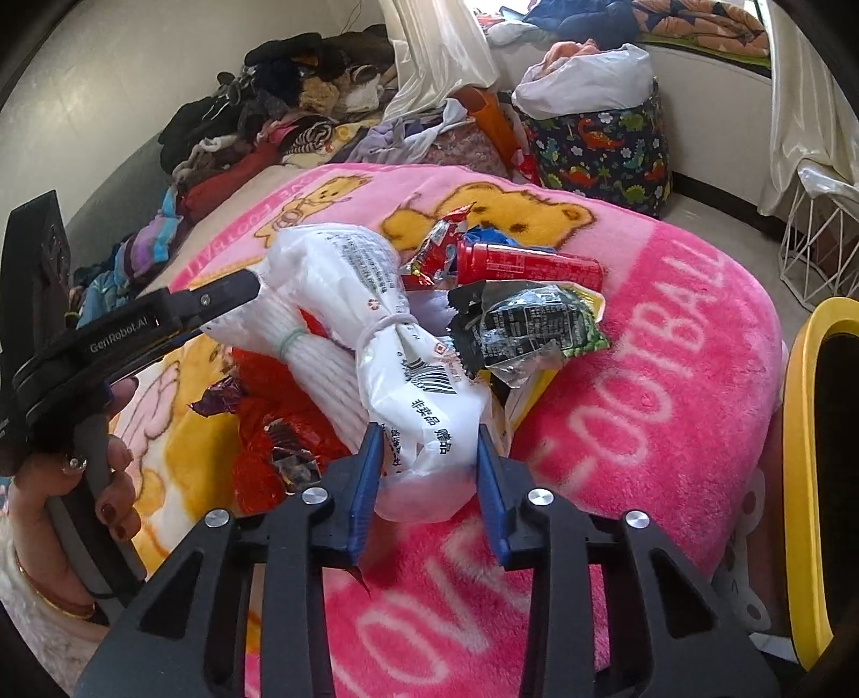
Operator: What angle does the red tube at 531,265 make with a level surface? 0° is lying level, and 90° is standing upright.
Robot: 13 degrees.
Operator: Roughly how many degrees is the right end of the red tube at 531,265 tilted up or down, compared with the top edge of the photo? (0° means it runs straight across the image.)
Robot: Down by 6 degrees.
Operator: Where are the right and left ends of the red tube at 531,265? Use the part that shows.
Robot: 604,275 and 457,259
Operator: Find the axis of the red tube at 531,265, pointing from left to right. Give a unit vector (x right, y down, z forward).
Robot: [1.00, 0.07, -0.07]
